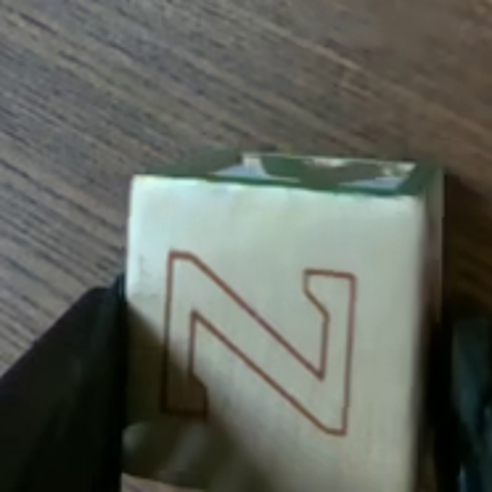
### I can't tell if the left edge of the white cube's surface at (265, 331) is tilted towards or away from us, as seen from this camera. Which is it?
Away

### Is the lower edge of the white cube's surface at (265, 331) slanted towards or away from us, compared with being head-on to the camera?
Away

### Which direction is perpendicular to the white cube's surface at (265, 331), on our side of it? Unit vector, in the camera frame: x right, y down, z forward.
x=-0.23, y=0.18, z=-0.95

